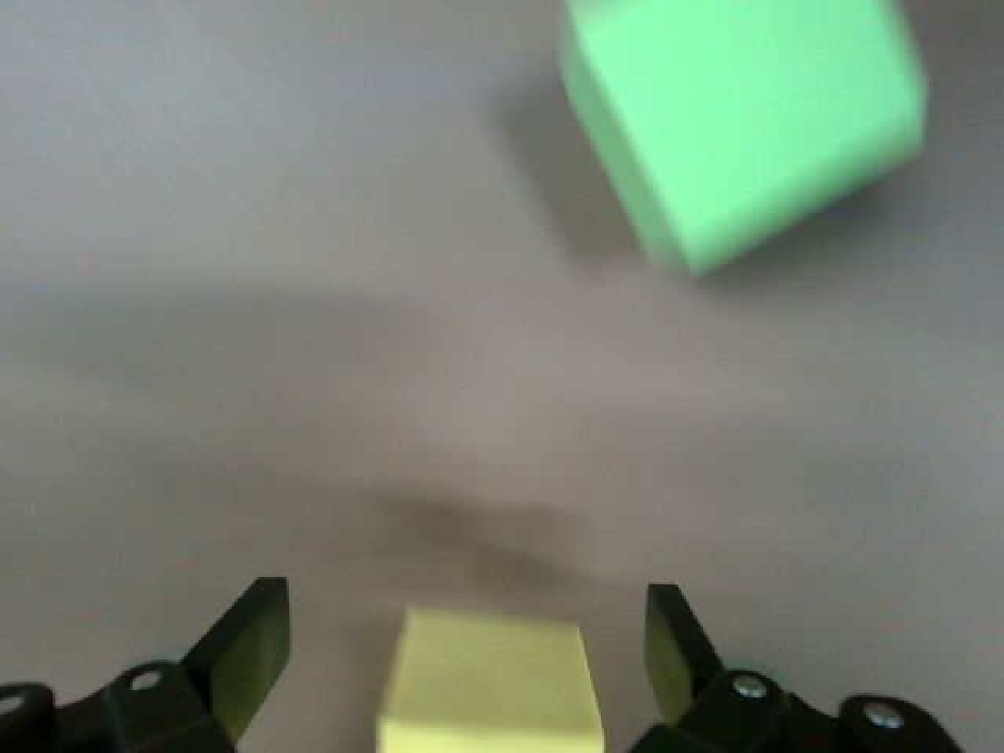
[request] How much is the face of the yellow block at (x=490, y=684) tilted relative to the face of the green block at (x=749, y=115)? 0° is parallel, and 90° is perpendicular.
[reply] 85°
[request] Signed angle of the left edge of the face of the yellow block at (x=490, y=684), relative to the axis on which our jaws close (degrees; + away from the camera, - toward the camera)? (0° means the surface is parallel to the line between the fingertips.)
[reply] -6
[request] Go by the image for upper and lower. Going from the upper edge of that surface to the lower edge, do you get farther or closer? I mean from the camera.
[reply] closer
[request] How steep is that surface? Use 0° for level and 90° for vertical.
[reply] 89°
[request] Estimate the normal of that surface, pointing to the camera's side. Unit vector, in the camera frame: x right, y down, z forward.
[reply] x=0.09, y=-0.98, z=-0.17
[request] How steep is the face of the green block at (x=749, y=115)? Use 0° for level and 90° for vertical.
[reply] 5°
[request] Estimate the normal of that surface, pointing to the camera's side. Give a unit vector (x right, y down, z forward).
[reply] x=-0.07, y=0.25, z=-0.96
